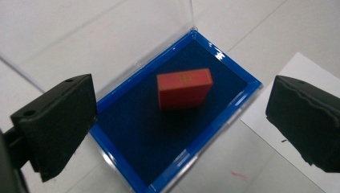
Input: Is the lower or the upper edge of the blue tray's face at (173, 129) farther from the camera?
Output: upper
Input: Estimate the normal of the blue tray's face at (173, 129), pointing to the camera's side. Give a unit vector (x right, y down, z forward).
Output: [0.02, -0.39, -0.92]
